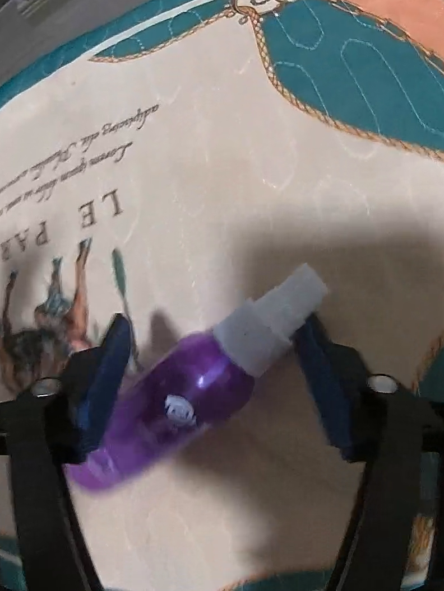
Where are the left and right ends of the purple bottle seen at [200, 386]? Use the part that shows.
[76, 486] and [315, 272]
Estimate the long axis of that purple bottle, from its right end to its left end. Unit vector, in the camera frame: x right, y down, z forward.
x=-0.71, y=0.71, z=0.05
